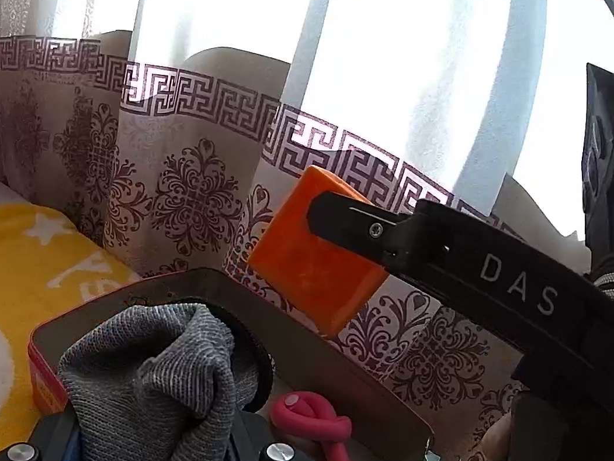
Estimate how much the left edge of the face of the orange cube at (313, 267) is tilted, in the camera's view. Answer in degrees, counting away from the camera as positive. 14
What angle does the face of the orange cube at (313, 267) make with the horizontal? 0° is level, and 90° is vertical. 81°
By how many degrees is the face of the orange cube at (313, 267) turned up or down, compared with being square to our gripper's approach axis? down by 3°
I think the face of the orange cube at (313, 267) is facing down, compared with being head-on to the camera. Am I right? yep
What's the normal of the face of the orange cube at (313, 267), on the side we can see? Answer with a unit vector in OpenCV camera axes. (-0.26, 0.10, -0.96)
